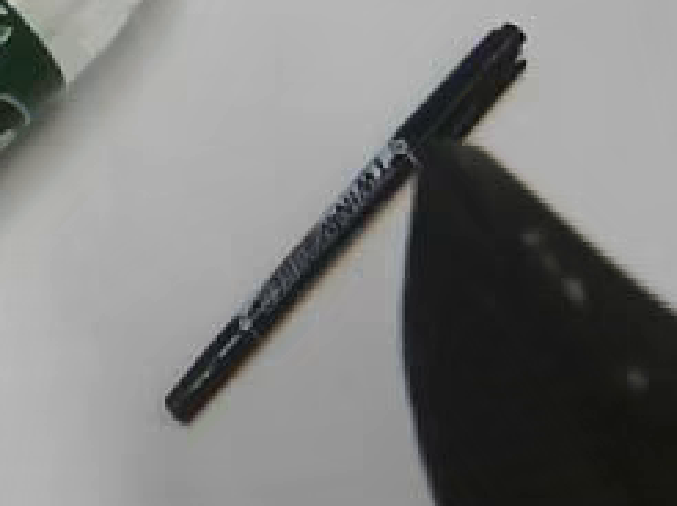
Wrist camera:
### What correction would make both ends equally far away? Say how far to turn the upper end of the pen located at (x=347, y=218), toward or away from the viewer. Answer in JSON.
{"turn": "toward", "degrees": 14}

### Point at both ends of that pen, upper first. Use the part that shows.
(x=520, y=30) and (x=171, y=412)

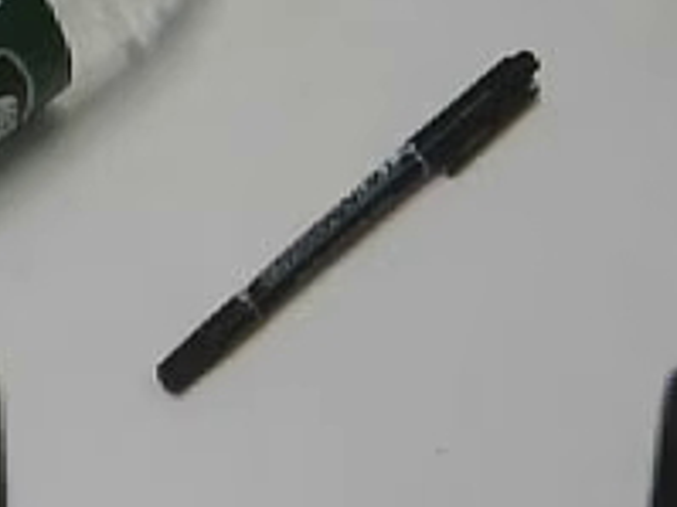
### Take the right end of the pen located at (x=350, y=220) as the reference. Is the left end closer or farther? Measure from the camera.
closer

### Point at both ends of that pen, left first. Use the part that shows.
(x=161, y=382) and (x=537, y=61)

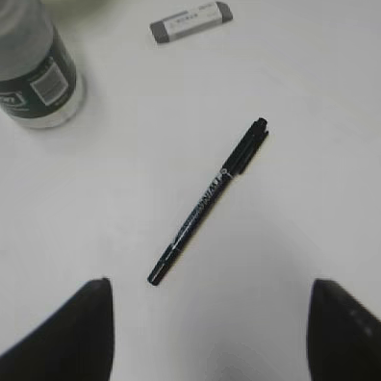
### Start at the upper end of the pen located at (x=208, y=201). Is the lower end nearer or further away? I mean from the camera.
nearer

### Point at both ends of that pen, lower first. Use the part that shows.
(x=149, y=282) and (x=266, y=121)

